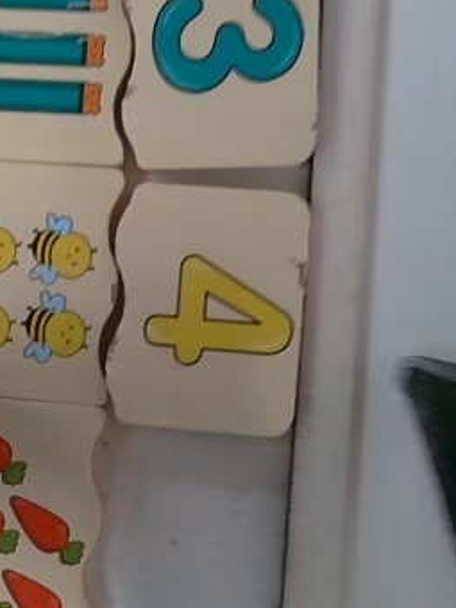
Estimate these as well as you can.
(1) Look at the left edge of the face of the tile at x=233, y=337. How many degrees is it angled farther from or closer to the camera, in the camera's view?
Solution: 5° closer
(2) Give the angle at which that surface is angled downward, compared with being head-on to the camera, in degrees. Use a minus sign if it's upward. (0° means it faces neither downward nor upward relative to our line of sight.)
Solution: 4
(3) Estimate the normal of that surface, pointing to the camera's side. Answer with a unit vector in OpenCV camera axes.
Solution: [0.07, 0.02, -1.00]
